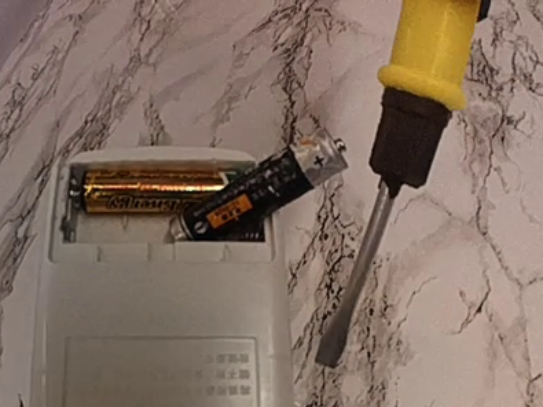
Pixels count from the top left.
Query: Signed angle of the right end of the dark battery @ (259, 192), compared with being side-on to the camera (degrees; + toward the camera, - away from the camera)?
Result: 6
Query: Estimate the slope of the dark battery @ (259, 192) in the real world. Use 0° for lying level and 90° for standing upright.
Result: 3 deg
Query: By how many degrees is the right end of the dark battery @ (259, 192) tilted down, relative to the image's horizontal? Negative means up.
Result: -29
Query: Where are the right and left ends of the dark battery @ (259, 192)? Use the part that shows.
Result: (344, 145) and (174, 241)
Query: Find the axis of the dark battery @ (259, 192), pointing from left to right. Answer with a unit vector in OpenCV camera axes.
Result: x=0.87, y=-0.49, z=-0.09
